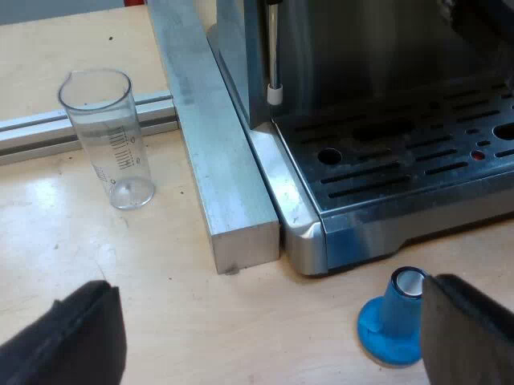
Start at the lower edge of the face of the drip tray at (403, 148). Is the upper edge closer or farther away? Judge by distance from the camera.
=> farther away
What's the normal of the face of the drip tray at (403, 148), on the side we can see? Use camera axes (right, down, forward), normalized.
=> [-0.02, -0.67, -0.74]
